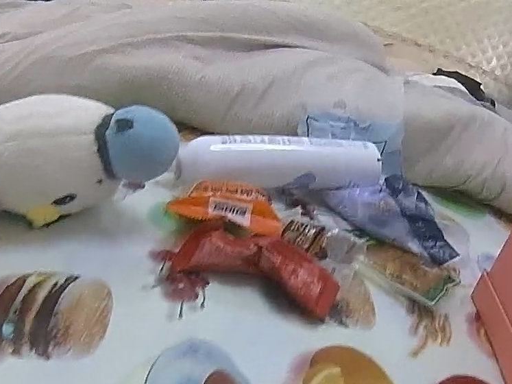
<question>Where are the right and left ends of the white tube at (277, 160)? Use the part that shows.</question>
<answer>(381, 168) and (174, 159)</answer>
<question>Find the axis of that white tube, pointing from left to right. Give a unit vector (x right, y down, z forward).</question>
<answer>(0.96, 0.01, 0.28)</answer>
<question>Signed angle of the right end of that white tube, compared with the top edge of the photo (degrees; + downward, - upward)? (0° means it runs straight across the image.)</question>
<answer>3</answer>
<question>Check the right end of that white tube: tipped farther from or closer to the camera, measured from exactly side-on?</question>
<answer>farther</answer>
